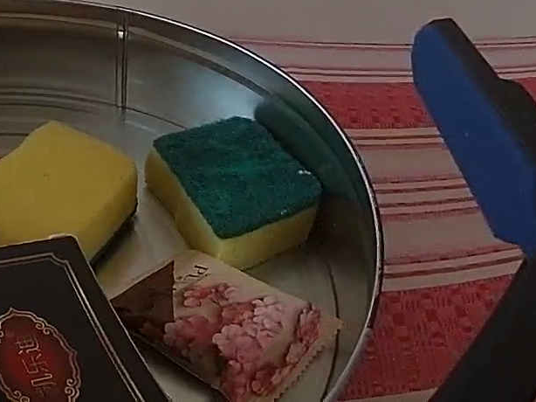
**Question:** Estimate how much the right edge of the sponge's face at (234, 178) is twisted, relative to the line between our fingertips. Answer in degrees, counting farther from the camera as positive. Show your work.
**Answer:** Normal (right, down, forward): [0.09, -0.67, -0.73]
Line between the fingertips: [0.99, -0.04, 0.14]
Result: 1

